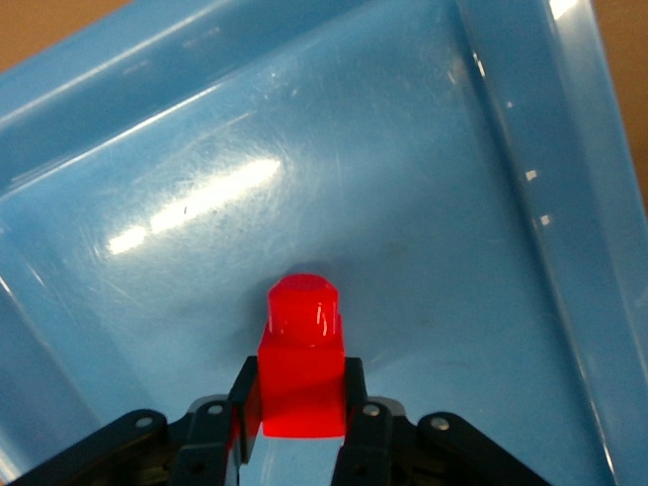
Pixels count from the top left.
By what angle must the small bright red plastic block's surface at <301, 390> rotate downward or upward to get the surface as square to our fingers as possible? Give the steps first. Normal (right, down, forward): (-0.05, 0.17, -0.98)
Fingers: (0.01, -0.08, 1.00)
Result: turn it up by 5°
